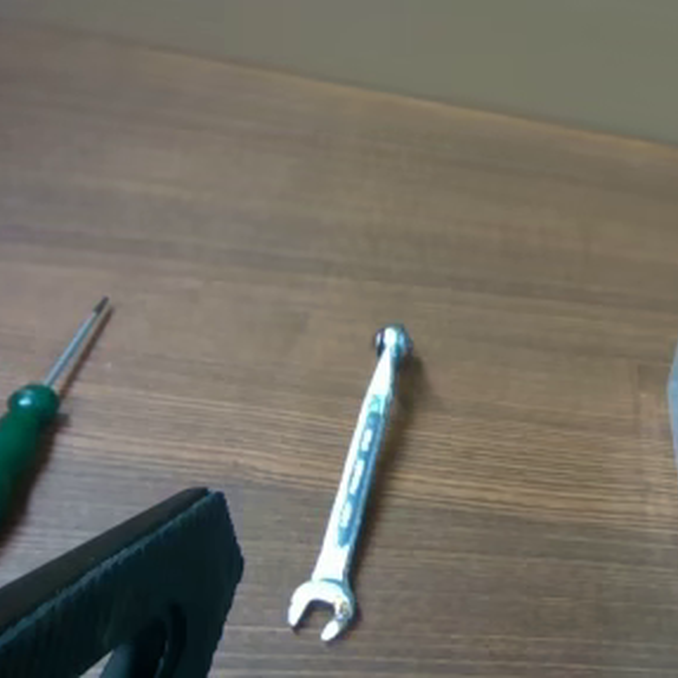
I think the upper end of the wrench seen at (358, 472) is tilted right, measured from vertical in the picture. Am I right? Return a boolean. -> true
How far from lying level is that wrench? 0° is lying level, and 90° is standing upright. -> 5°
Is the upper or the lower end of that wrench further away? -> upper
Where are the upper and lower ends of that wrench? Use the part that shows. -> (398, 324) and (313, 639)
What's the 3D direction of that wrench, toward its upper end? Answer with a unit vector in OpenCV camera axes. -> x=0.22, y=-0.70, z=0.68
